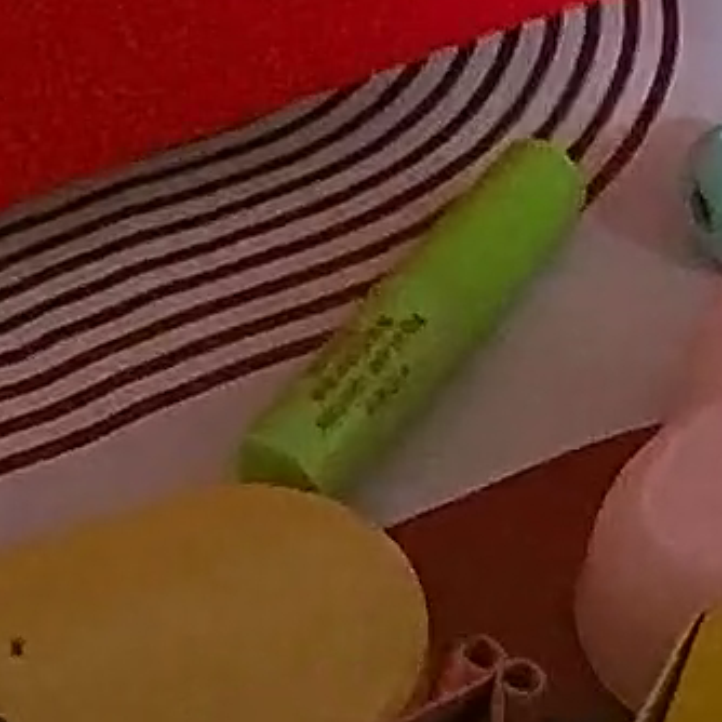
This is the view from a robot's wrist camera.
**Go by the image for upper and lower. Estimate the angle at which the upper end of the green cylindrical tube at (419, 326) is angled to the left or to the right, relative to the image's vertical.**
40° right

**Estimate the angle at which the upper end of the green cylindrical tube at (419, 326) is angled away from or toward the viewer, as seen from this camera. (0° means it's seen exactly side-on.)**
39° away

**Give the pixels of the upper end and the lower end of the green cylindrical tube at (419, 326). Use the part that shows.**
(564, 150) and (272, 502)

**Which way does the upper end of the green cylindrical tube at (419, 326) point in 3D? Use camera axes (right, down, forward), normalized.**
[0.53, -0.62, 0.58]

